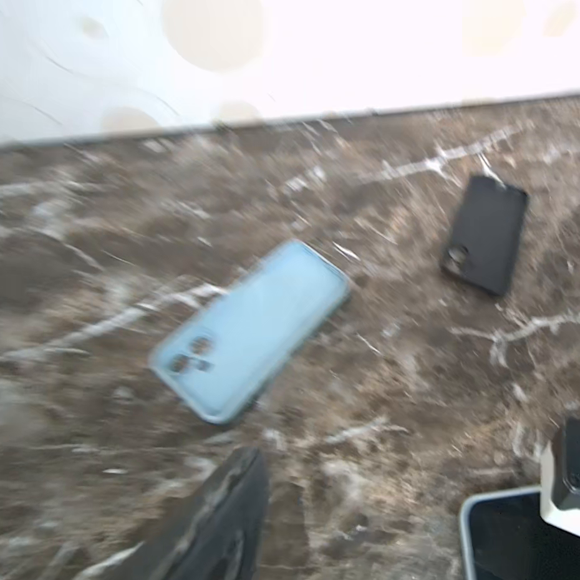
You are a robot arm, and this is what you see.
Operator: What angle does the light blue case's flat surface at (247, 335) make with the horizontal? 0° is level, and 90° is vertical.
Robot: 0 degrees.
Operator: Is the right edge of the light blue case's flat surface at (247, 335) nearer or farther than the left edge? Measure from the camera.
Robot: Nearer.
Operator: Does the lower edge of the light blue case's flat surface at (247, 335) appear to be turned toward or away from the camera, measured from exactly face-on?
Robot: Toward.
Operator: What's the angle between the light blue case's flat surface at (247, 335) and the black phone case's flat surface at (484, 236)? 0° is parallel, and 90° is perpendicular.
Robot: 0 degrees.
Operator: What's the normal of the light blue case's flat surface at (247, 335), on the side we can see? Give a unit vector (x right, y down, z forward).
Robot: (-0.10, -0.53, -0.84)
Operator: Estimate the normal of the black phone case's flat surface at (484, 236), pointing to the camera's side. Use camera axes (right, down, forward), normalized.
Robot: (-0.10, -0.53, -0.84)
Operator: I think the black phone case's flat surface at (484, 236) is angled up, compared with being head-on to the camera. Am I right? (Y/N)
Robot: Y
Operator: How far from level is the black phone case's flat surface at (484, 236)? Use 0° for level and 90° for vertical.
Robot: 0 degrees.
